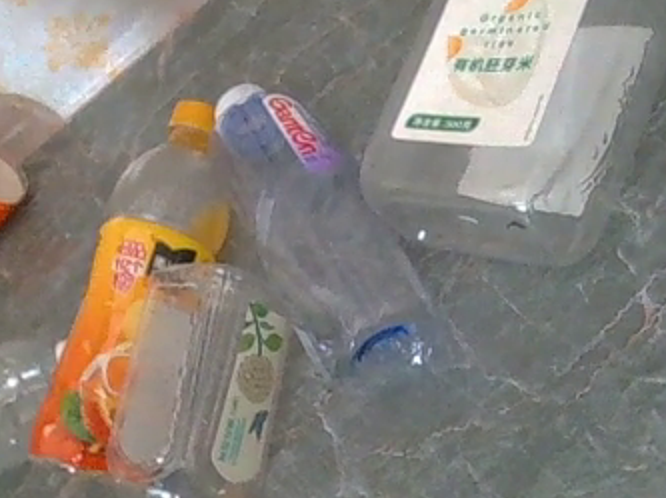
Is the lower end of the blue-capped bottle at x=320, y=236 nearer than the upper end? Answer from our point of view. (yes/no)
Yes

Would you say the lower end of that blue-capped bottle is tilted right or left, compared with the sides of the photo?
Right

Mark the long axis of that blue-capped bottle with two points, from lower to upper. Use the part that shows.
x=396, y=388 and x=242, y=82

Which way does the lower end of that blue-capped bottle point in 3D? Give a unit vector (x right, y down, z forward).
[0.36, 0.70, -0.62]

